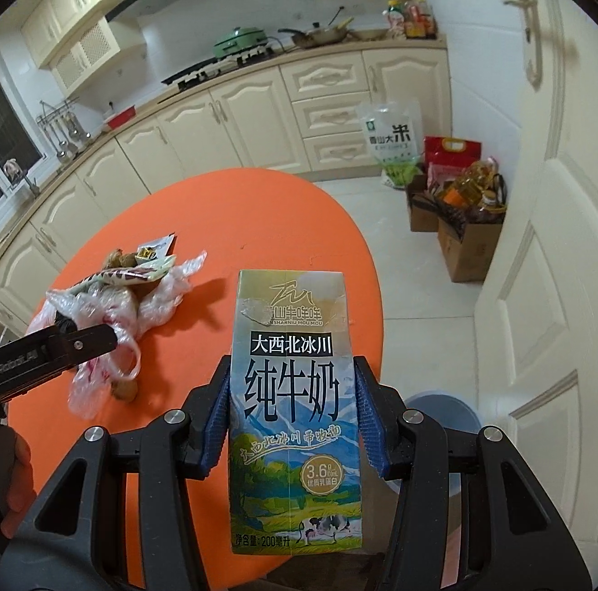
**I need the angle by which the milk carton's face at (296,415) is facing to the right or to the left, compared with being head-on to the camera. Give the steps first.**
Normal (right, down, forward): x=0.07, y=-0.49, z=-0.87
Result: 4° to the right.

